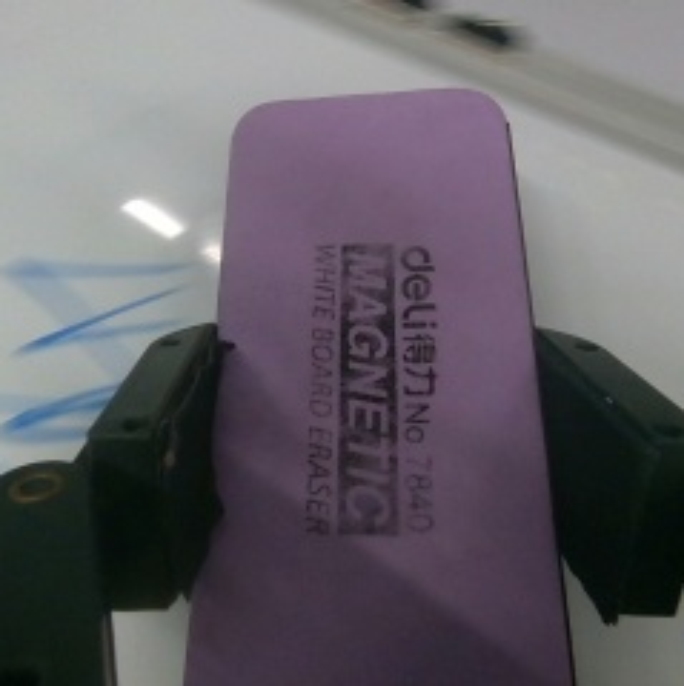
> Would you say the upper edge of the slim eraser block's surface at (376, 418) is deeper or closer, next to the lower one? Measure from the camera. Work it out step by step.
Normal (right, down, forward): x=-0.06, y=-0.30, z=-0.95
Result: deeper
